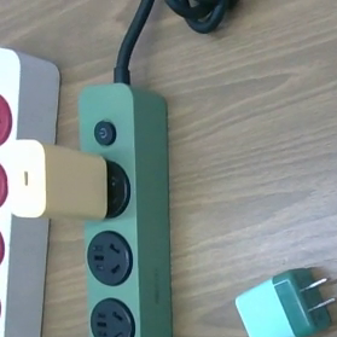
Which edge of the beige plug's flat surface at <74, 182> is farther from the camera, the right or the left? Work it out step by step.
Normal (right, down, forward): x=0.76, y=-0.02, z=-0.65
Result: right

